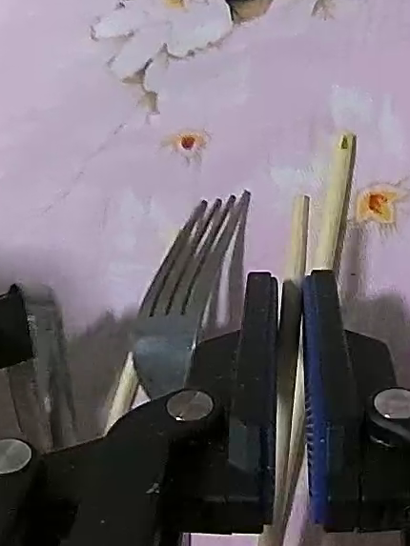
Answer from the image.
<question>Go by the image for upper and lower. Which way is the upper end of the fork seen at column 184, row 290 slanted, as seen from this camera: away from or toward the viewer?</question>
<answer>away</answer>
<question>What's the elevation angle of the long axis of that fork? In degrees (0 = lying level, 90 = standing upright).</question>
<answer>15°</answer>
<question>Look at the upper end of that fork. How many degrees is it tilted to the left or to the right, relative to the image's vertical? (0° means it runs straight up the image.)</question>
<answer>right by 23°</answer>
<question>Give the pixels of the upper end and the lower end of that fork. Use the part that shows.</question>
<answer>column 229, row 185 and column 141, row 395</answer>
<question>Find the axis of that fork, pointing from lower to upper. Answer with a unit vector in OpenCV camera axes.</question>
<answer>x=0.34, y=-0.83, z=0.43</answer>
